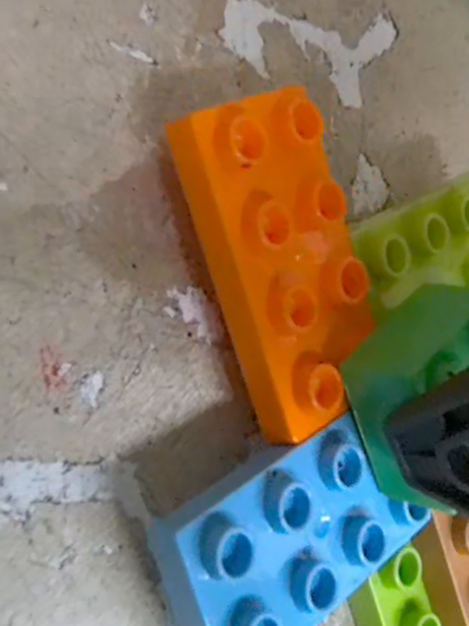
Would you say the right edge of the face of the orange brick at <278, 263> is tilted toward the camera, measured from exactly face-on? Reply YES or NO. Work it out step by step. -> Normal (right, down, forward): (0.49, -0.13, -0.86)
Result: NO
